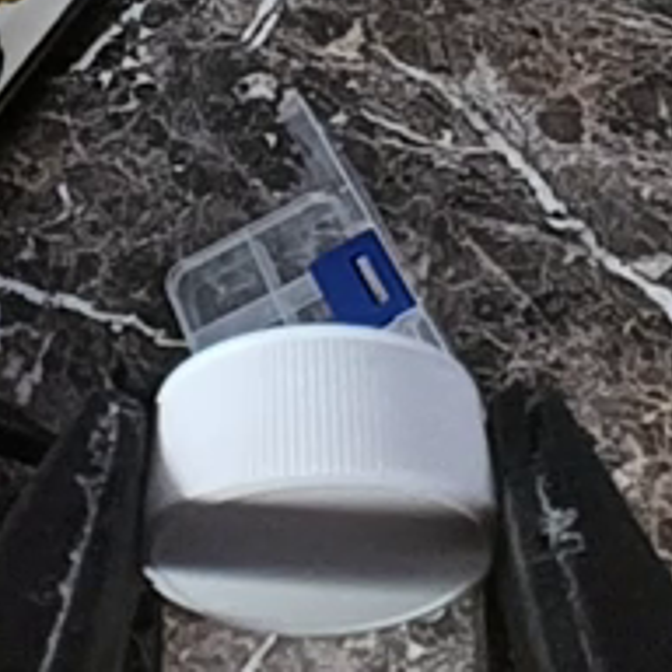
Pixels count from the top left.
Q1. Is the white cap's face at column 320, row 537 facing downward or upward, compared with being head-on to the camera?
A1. downward

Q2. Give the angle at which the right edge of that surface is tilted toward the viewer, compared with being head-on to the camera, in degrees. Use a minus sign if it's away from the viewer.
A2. -3

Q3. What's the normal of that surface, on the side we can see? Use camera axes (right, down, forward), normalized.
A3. (0.04, 0.75, -0.66)

